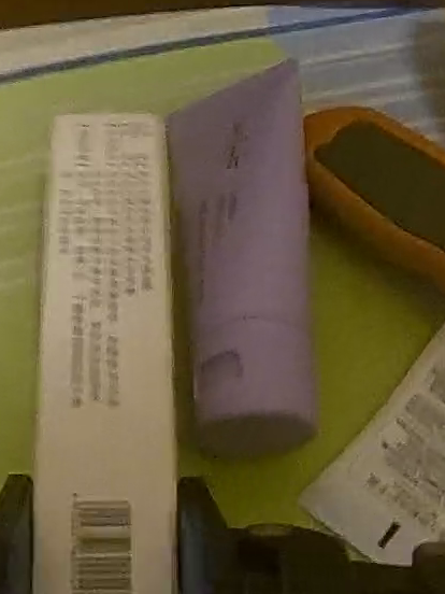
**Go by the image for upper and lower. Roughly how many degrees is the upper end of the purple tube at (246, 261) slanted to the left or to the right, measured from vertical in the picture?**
4° left

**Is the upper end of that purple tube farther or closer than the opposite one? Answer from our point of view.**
farther

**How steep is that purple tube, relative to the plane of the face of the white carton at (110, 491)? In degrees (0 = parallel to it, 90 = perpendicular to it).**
6°

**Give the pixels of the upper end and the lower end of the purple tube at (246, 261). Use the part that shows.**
(228, 66) and (258, 456)

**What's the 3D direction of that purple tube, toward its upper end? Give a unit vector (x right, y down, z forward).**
[-0.04, -0.81, 0.58]

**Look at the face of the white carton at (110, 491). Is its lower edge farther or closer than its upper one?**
closer

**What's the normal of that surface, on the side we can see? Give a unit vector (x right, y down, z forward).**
[0.10, -0.49, -0.86]

